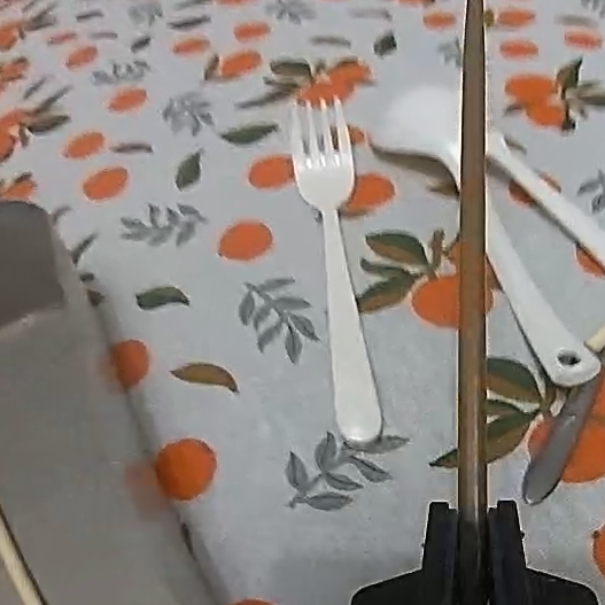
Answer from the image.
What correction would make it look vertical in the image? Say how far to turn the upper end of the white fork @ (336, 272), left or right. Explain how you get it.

Ends: upper (315, 101); lower (364, 443)
Result: Turn it 8 degrees right

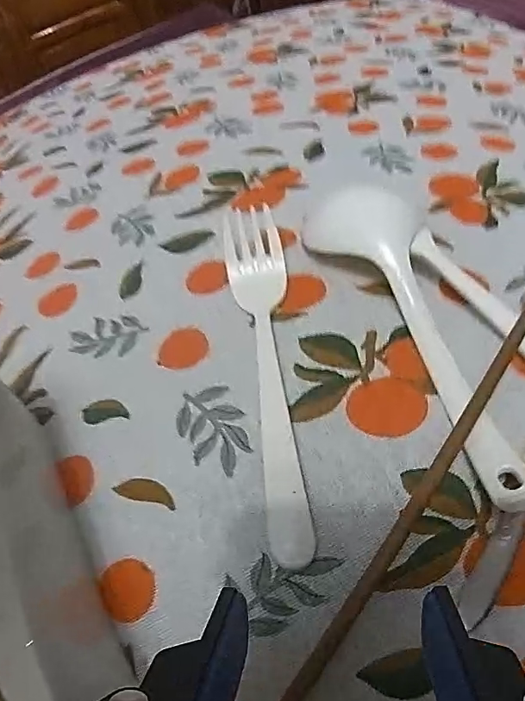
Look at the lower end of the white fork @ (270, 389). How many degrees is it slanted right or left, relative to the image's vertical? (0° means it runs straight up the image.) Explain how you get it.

Ends: lower (296, 570); upper (248, 208)
Result: 8 degrees right

